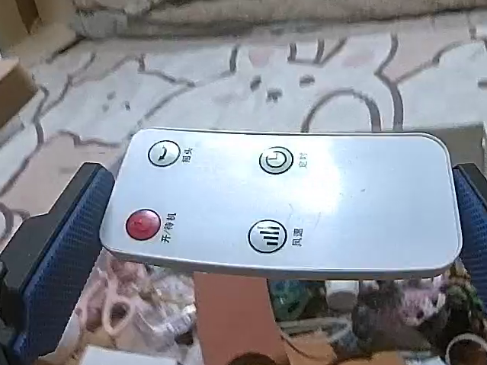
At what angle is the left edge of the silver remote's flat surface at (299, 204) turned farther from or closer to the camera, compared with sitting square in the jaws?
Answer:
7 degrees farther
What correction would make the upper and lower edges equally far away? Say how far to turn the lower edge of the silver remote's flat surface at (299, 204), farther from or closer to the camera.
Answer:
turn it 30 degrees farther from the camera
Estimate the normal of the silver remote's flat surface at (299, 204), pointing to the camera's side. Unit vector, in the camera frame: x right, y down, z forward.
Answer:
x=-0.18, y=-0.54, z=-0.82
